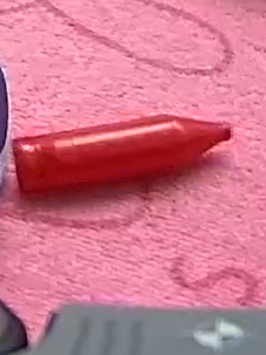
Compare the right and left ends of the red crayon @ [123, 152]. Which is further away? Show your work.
Ends: left [14, 169]; right [231, 132]
Axis, right to left (right, down, forward): (-0.96, 0.18, -0.23)
Result: the right end

